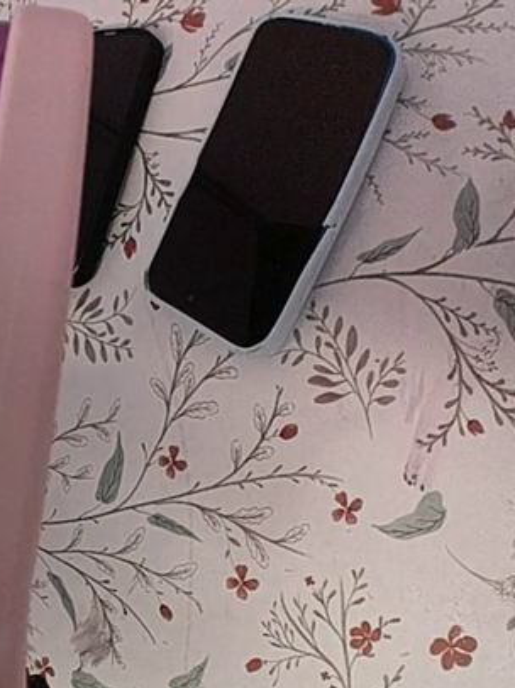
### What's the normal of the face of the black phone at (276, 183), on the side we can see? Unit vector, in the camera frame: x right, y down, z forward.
x=-0.41, y=-0.16, z=-0.90

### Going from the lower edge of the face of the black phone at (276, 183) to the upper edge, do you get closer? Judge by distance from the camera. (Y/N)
N

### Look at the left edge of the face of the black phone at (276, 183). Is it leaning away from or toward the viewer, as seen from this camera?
Away.

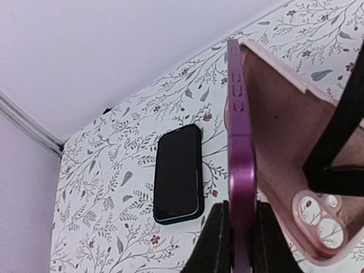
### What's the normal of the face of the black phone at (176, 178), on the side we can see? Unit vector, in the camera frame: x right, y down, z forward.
x=-0.54, y=-0.52, z=-0.66

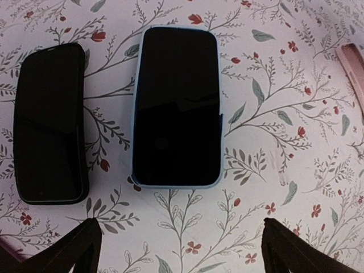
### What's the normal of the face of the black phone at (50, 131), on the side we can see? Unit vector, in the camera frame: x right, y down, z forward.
x=0.14, y=-0.14, z=-0.98

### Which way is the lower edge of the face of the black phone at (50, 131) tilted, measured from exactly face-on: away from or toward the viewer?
Toward.

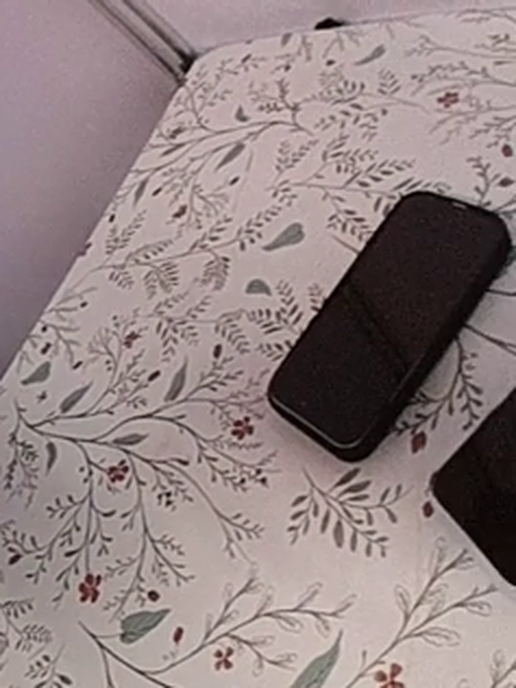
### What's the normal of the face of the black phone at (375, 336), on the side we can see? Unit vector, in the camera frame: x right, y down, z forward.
x=-0.50, y=-0.55, z=-0.67

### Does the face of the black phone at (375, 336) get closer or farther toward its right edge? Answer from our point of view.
Closer.

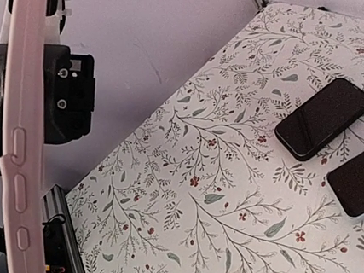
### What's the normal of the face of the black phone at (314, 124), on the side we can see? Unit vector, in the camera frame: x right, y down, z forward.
x=-0.48, y=-0.59, z=-0.65

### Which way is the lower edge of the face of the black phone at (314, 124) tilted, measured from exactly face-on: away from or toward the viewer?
Toward.

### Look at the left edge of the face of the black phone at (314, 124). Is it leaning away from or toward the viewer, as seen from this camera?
Away.

